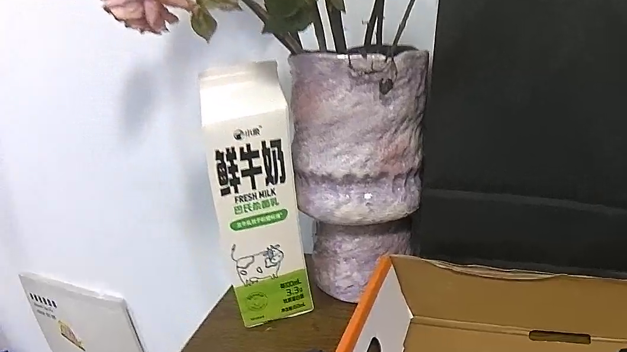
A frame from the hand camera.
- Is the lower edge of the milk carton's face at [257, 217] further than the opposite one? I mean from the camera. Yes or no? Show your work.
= Normal (right, down, forward): [0.24, 0.29, -0.93]
Result: Yes
